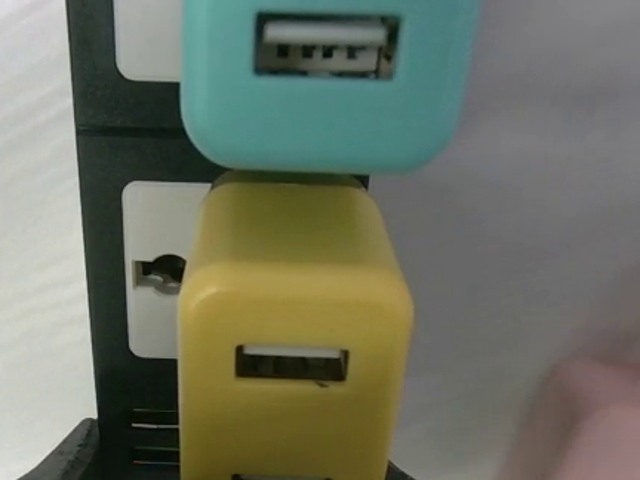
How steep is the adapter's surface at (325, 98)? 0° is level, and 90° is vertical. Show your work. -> Normal (right, down, forward): x=0.06, y=0.35, z=-0.94
Up: x=0.00, y=0.31, z=-0.95
Result: 4°
